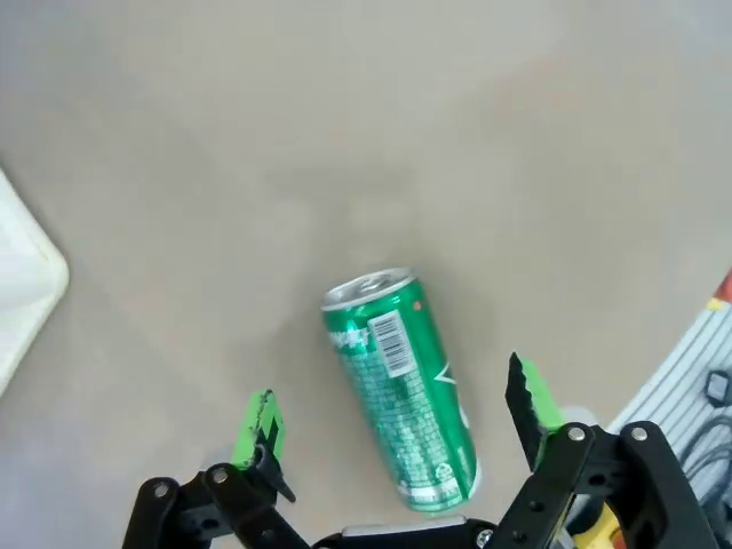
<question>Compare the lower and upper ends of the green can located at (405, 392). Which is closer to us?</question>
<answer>upper</answer>
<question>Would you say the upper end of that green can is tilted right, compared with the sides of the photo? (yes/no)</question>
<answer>no</answer>
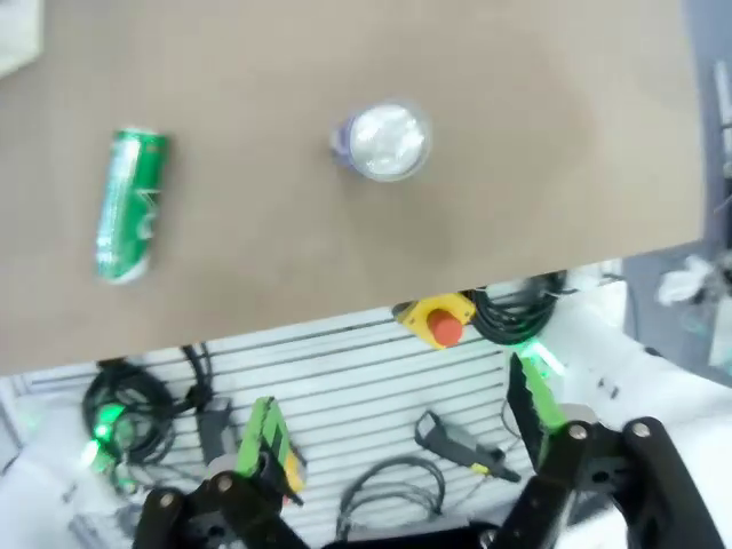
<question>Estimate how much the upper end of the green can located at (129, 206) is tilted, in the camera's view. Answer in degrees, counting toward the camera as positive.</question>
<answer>11</answer>
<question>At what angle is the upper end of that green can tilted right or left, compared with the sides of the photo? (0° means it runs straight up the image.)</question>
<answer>7 degrees right</answer>
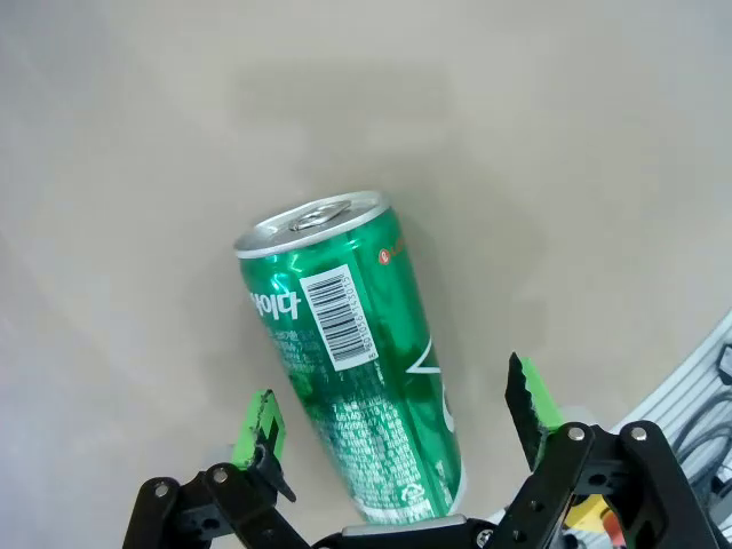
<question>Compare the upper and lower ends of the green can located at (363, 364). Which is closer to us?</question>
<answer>upper</answer>
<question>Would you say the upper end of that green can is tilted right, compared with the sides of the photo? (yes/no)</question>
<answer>no</answer>
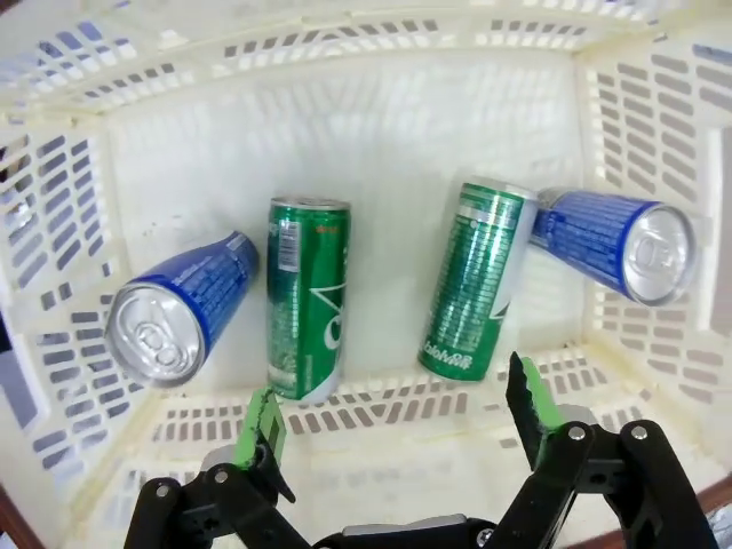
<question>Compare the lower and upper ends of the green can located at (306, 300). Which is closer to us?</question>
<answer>upper</answer>
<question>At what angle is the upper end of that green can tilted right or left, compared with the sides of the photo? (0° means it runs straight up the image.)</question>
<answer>3 degrees right</answer>
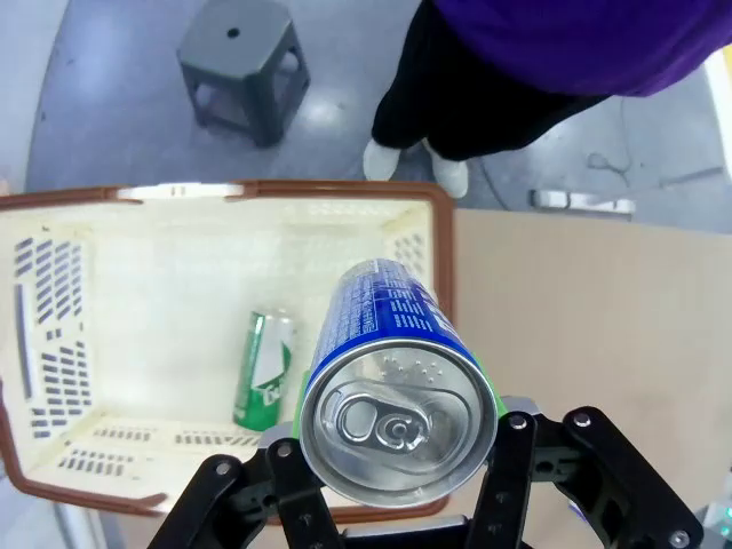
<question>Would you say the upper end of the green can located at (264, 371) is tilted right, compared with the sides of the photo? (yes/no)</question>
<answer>yes</answer>
